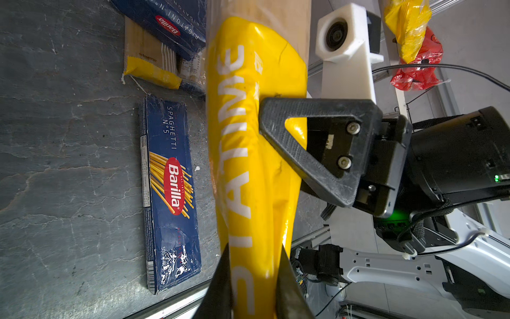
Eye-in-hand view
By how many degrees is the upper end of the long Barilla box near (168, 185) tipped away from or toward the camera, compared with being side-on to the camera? 2 degrees away.
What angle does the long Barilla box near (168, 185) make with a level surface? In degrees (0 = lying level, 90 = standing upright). 0 degrees.
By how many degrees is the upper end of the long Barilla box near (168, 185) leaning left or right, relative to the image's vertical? 4 degrees left.
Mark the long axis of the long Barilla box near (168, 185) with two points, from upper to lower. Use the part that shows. (163, 95) and (175, 286)
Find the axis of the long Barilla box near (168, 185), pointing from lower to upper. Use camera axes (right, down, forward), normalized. (-0.14, -0.99, 0.10)
